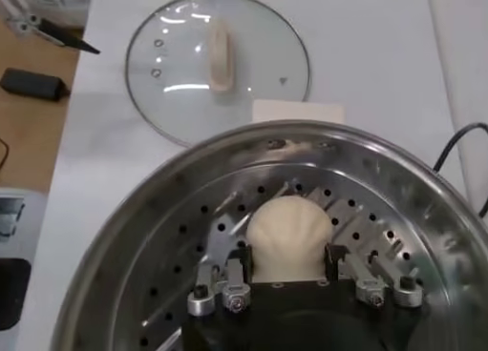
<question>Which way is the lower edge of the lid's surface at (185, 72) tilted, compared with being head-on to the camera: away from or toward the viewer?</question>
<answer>Toward</answer>
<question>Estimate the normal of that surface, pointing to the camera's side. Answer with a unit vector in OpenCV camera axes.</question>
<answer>x=-0.02, y=-0.30, z=-0.95</answer>
